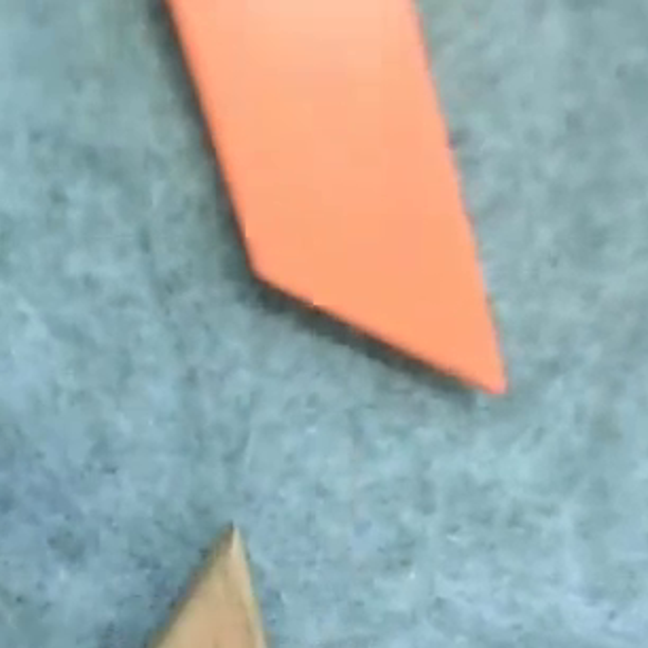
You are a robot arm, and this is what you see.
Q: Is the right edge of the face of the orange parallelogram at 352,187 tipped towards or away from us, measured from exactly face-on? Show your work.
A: Normal (right, down, forward): [0.16, 0.12, -0.98]
Result: Away
